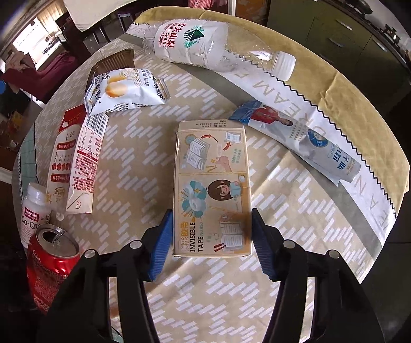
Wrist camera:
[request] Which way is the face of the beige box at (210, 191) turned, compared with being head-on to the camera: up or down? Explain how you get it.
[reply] Normal (right, down, forward): x=-0.09, y=-0.29, z=-0.95
Result: Up
